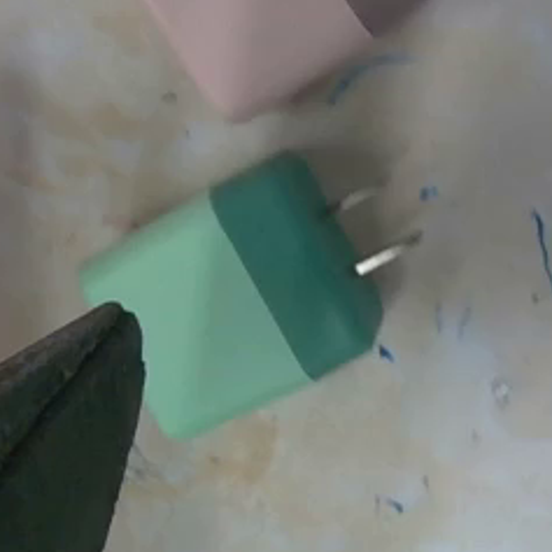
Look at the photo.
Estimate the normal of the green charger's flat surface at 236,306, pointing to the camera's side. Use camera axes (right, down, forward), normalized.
x=-0.21, y=0.22, z=-0.95
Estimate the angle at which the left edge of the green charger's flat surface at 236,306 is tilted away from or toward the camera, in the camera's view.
14° away.
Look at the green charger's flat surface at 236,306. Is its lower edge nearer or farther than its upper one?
Farther.
